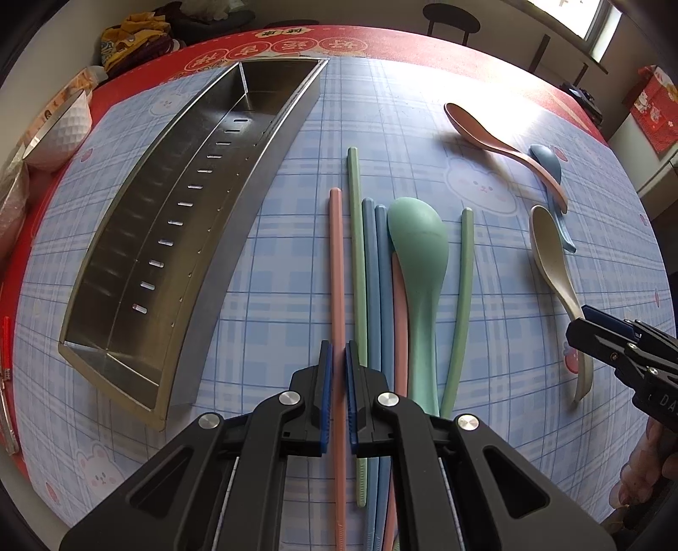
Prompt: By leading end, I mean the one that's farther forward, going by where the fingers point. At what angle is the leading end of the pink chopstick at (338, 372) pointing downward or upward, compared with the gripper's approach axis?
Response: Up by 56°

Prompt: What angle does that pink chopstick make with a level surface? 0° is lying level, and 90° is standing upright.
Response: 1°

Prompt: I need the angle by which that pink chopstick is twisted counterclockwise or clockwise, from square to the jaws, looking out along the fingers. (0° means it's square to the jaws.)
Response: CCW by 1°

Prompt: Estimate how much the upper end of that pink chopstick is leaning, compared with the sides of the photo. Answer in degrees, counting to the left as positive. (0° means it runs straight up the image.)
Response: 1

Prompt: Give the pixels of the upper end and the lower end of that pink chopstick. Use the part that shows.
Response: (336, 187) and (341, 550)

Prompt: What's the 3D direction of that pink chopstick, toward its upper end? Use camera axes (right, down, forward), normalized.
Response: (-0.02, -0.94, 0.34)

